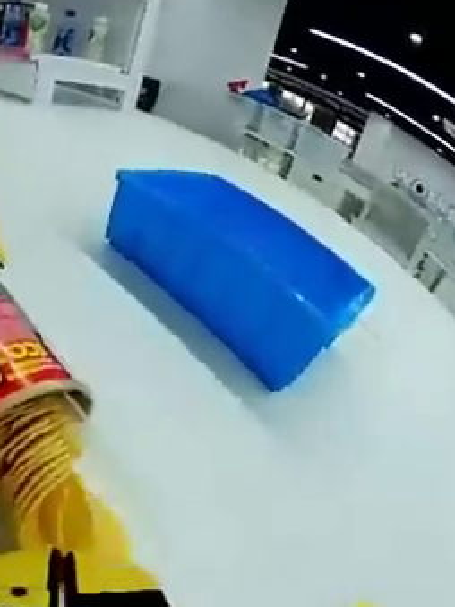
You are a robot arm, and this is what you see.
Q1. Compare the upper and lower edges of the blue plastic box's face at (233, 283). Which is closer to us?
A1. upper

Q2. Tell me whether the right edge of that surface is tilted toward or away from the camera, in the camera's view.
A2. toward

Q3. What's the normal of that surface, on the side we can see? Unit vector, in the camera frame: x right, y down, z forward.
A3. (-0.56, 0.27, -0.78)

